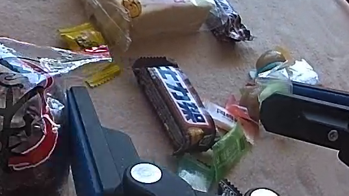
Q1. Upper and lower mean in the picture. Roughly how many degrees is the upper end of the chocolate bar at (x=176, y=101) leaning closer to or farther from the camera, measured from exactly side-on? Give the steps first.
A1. Ends: upper (x=145, y=52); lower (x=204, y=151)
Axis, lower to upper (right, down, forward): (-0.48, -0.77, 0.42)
Result: 25 deg farther from the camera.

